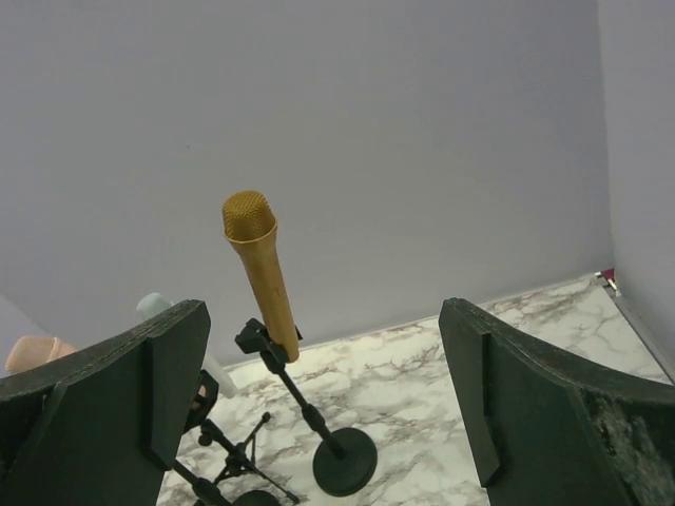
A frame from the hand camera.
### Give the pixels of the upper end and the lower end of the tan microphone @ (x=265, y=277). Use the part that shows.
(x=238, y=192) and (x=292, y=362)

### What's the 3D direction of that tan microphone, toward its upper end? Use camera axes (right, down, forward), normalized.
(-0.10, -0.72, -0.68)

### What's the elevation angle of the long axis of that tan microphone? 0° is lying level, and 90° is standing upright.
70°

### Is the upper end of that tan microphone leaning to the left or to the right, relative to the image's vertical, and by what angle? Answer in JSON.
{"direction": "left", "degrees": 18}

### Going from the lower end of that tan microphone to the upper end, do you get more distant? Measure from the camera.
No

